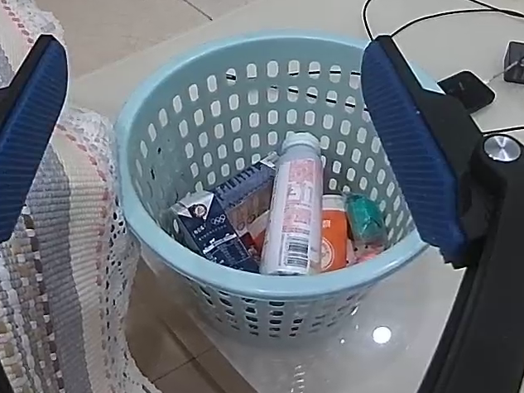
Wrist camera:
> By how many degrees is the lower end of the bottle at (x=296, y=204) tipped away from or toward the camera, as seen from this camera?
40° toward the camera
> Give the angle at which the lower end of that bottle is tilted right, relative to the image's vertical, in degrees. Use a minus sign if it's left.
-7
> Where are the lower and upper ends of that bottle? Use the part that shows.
(x=286, y=276) and (x=304, y=132)
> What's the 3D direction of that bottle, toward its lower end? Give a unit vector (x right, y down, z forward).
x=-0.13, y=0.76, z=-0.63
